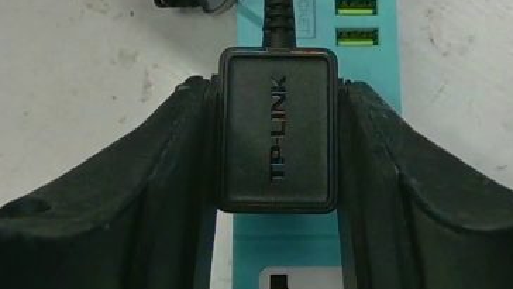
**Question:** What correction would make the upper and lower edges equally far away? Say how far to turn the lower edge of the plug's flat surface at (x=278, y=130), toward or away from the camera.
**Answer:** Turn it 7° away from the camera

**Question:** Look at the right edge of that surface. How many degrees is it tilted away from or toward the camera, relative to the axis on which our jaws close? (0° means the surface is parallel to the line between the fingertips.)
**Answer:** 0°

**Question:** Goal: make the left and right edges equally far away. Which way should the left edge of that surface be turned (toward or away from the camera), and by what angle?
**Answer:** Turn it 1° toward the camera

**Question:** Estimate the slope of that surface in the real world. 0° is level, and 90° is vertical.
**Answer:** 7°

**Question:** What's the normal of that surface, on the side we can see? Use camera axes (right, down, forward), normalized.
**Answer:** [-0.04, -0.10, -0.99]

